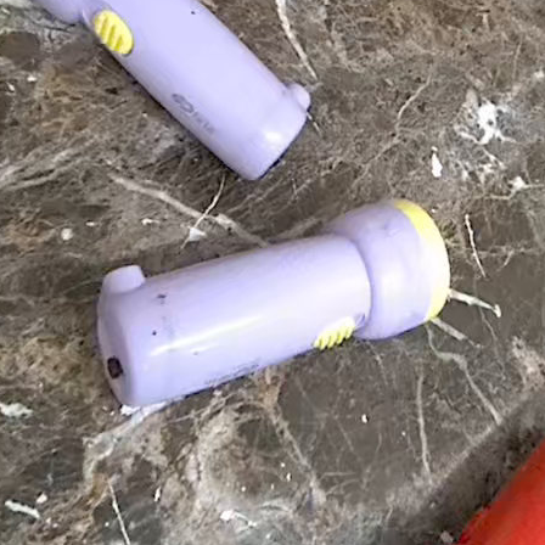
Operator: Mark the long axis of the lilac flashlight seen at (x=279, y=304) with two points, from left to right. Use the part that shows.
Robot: (x=100, y=359) and (x=447, y=252)
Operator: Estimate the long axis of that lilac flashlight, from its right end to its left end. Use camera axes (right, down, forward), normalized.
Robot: [-0.87, 0.23, -0.44]
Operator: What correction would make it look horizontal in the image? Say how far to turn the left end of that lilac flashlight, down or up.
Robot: turn it up by 17 degrees
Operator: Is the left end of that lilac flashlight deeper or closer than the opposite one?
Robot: closer
